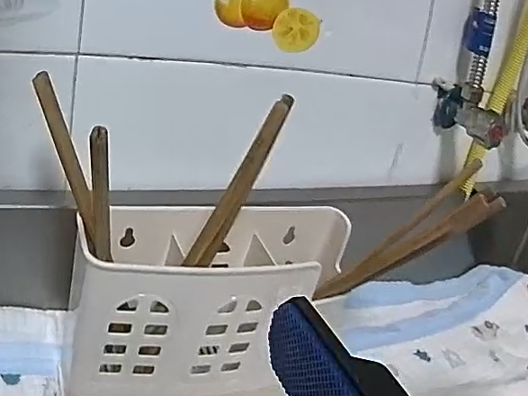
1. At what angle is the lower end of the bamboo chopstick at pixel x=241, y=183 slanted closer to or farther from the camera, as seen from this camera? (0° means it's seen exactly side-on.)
22 degrees farther
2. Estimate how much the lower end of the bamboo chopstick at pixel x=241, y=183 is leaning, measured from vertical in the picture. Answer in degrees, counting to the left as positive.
29
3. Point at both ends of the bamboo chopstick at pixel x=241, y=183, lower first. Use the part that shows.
x=191, y=270 and x=288, y=94
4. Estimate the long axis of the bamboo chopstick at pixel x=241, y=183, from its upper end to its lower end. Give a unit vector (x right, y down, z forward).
(-0.47, 0.80, 0.37)
